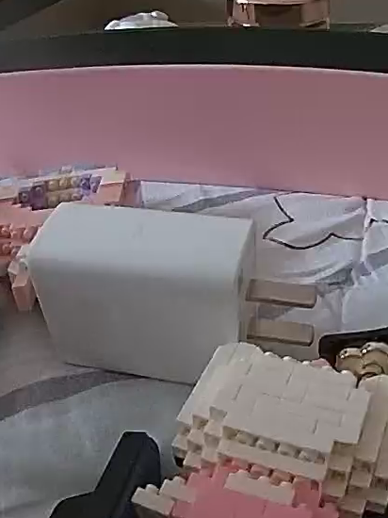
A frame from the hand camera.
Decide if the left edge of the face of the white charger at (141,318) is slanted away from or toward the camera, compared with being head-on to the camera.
Away.

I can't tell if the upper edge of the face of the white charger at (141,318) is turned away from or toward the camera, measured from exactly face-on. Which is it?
Toward.

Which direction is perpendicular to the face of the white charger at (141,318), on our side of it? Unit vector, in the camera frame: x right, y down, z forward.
[-0.29, 0.55, -0.78]

